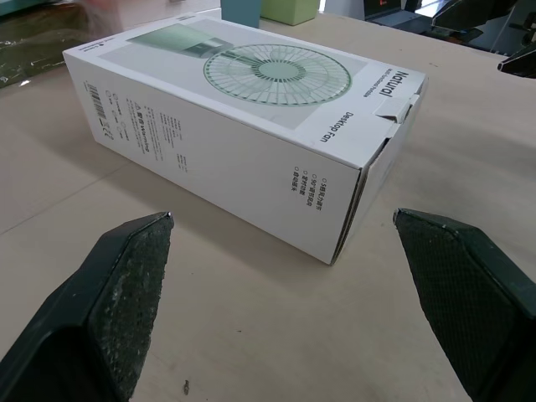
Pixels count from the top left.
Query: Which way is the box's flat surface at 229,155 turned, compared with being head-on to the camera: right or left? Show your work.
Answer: Normal (right, down, forward): [-0.53, 0.54, -0.66]
Result: left
